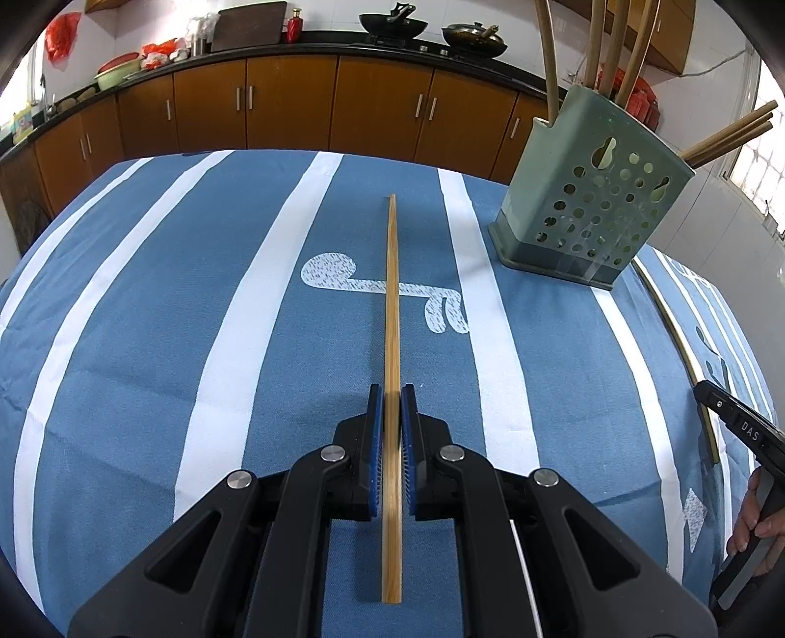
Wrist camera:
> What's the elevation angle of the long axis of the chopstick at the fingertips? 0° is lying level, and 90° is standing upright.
0 deg
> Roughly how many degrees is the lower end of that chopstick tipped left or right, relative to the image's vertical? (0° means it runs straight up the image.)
0 deg
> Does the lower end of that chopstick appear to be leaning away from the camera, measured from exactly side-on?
no
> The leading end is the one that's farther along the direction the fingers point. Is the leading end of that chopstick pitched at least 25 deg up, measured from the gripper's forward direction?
yes
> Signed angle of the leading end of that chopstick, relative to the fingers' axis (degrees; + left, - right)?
0
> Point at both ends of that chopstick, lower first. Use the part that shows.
[391, 604] and [392, 194]
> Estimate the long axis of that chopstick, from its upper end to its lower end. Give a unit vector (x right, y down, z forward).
(0.00, 0.77, -0.64)
